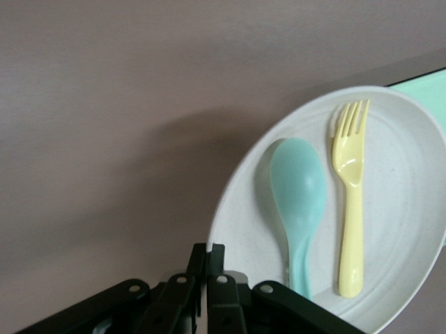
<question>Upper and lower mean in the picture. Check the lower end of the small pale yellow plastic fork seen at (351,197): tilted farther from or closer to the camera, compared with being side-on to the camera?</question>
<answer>farther</answer>
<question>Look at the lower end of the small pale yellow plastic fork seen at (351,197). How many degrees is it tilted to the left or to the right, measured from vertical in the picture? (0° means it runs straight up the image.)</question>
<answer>right by 1 degree</answer>
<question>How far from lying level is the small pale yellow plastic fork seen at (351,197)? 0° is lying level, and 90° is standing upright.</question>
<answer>3 degrees</answer>
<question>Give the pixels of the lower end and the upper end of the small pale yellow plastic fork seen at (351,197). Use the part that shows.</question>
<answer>(354,298) and (349,102)</answer>
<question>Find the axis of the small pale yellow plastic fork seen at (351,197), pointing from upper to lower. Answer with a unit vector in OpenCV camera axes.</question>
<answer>[0.17, 0.94, 0.29]</answer>
